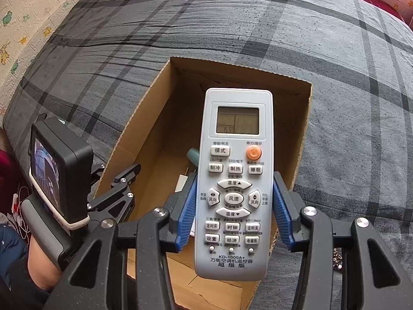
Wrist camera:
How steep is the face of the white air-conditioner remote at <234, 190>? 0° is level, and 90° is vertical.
8°.
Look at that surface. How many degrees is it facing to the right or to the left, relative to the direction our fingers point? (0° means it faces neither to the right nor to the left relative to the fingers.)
Left by 1°.
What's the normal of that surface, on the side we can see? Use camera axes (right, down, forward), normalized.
x=-0.16, y=-0.15, z=-0.98
